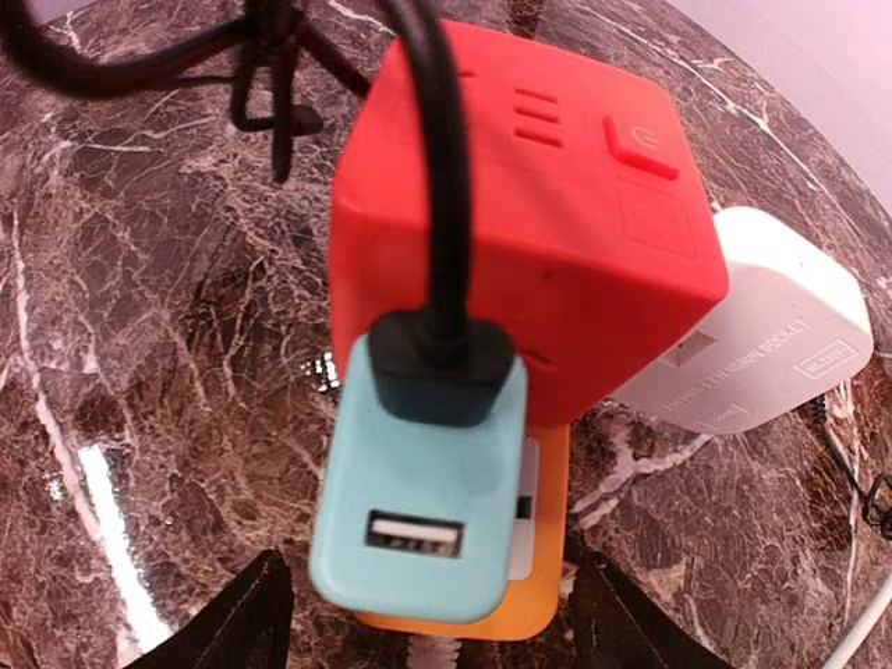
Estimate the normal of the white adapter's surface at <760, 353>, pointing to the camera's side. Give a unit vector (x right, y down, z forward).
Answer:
(-0.31, 0.82, -0.49)
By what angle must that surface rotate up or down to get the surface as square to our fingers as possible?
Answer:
Turn it up by 34°
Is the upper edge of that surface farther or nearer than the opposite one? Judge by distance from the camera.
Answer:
Nearer
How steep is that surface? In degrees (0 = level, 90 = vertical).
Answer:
89°
